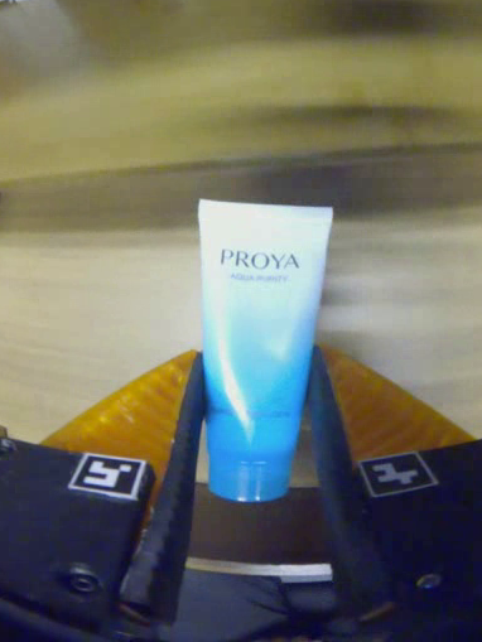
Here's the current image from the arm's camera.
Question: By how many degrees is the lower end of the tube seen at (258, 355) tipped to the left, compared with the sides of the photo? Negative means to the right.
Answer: 3

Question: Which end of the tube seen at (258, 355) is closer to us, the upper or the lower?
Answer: upper

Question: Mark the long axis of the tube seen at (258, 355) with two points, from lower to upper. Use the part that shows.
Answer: (248, 501) and (266, 202)

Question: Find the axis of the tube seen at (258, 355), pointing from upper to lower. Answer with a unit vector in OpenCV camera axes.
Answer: x=-0.04, y=0.95, z=0.30

